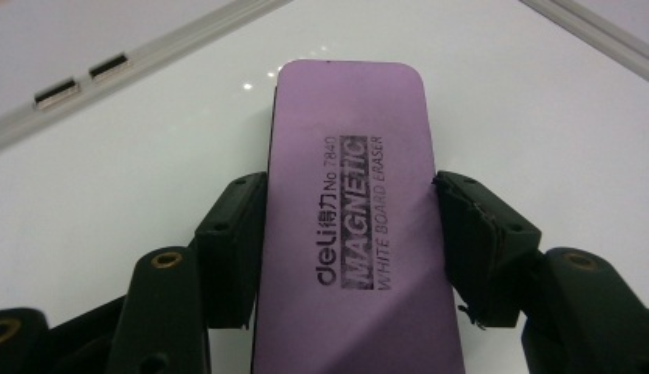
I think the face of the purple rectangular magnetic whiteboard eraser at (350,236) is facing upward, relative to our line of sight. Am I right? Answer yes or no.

yes

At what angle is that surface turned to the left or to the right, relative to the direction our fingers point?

2 deg to the right

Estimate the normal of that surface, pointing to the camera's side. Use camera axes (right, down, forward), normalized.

[0.04, -0.42, -0.91]

